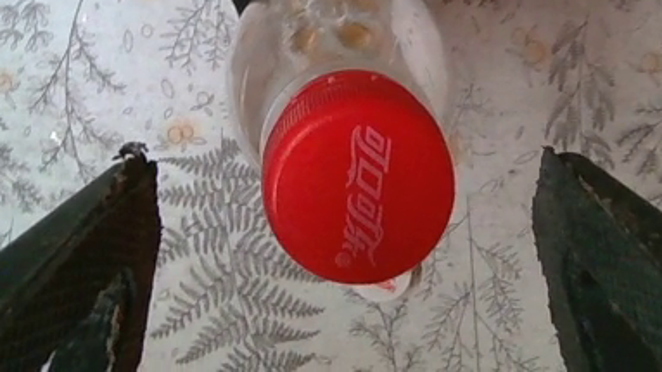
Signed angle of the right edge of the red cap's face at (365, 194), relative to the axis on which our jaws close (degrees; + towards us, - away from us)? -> -3
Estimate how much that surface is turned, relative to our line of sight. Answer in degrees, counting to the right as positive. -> 5
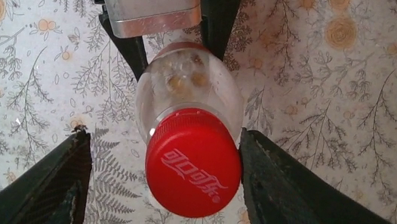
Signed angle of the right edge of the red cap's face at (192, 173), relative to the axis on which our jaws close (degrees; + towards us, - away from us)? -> 2
